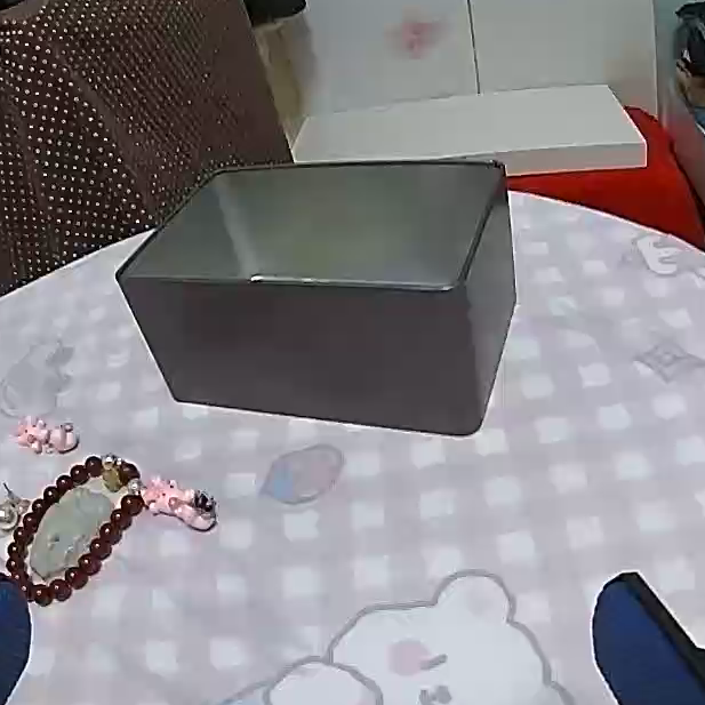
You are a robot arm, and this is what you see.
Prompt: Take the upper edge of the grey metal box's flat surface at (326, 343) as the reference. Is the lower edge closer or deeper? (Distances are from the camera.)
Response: deeper

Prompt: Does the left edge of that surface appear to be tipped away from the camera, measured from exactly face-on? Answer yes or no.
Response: yes

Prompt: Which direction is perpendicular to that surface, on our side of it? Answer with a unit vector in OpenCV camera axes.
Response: (-0.33, 0.65, -0.68)

